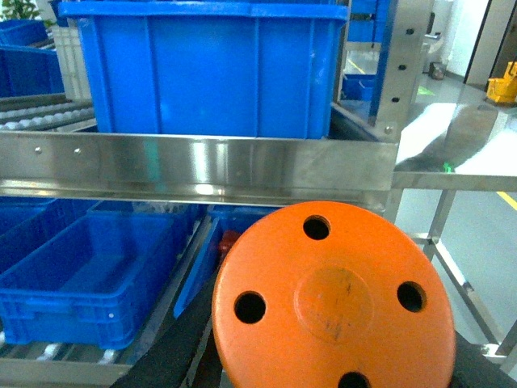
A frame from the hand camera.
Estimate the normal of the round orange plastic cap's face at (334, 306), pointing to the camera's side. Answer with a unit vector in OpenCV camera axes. x=-0.02, y=-0.29, z=-0.96
